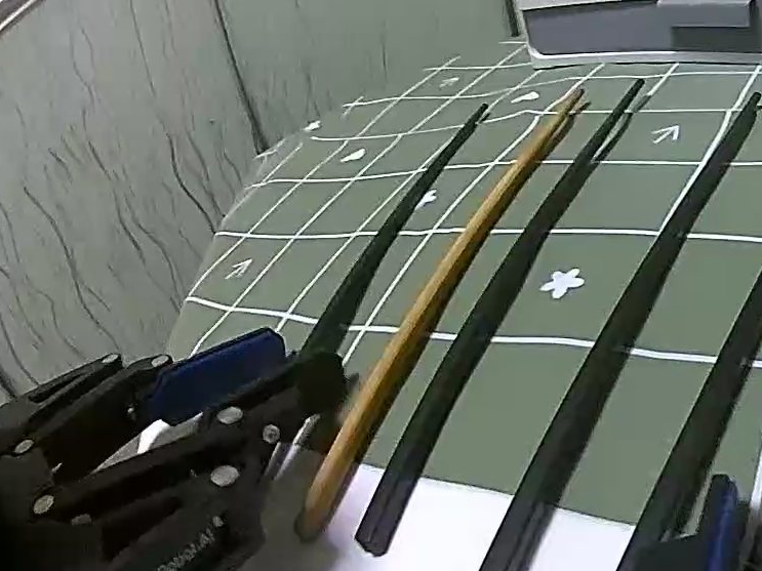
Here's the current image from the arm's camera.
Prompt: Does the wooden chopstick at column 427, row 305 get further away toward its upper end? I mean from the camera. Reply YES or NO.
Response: YES

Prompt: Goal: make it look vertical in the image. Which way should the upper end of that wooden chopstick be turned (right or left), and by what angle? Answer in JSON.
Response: {"turn": "left", "degrees": 32}

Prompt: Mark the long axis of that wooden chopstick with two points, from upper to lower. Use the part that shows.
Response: column 585, row 89 and column 306, row 540

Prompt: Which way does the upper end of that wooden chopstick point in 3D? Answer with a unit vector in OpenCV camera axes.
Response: (0.50, -0.67, 0.55)

